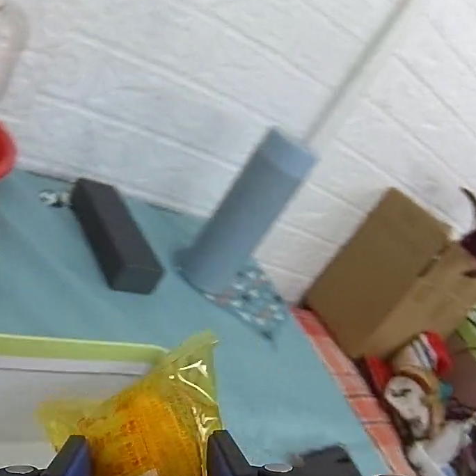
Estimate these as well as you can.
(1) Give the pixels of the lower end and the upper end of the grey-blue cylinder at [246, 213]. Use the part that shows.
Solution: [198, 288] and [293, 138]
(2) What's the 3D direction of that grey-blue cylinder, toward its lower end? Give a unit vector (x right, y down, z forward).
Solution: [-0.51, 0.79, 0.34]
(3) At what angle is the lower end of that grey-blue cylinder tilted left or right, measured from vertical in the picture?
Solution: 32° left.
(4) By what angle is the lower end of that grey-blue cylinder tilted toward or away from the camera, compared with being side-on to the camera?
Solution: 18° away from the camera.
